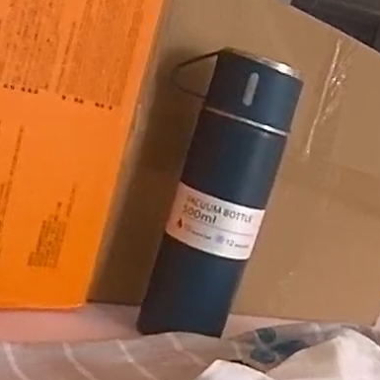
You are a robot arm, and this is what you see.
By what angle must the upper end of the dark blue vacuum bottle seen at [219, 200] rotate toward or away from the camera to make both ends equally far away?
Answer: Turn it 9° away from the camera
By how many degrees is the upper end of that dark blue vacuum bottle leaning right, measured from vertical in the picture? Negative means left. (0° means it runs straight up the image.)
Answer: 17
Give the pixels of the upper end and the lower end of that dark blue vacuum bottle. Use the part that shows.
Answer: [261, 57] and [174, 344]
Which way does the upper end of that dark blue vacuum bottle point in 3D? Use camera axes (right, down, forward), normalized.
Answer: x=0.28, y=-0.95, z=-0.15
